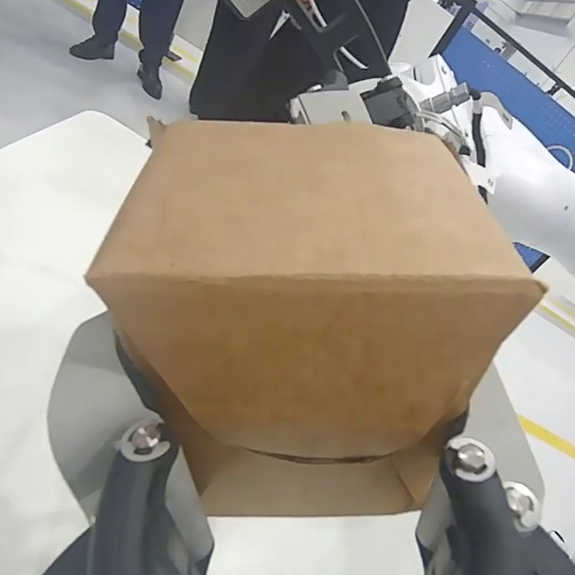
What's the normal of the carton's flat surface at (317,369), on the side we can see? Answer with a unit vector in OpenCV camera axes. (-0.01, 0.63, -0.77)
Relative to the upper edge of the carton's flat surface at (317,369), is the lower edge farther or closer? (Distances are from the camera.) Farther
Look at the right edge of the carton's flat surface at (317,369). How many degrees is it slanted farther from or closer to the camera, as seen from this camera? 4 degrees farther from the camera
